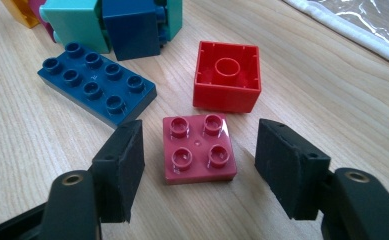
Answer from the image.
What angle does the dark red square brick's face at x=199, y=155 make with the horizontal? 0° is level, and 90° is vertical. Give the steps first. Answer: Normal (right, down, forward): [0.05, -0.48, -0.88]
Up: [0.05, -0.51, -0.86]
Result: 2 deg.
